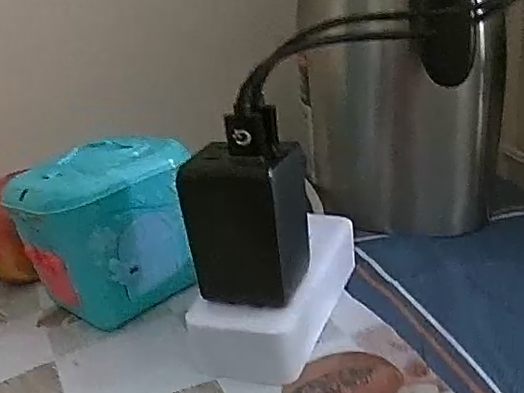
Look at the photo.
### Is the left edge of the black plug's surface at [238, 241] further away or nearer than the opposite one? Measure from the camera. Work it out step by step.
Normal (right, down, forward): [-0.26, 0.42, -0.87]
Result: Further away

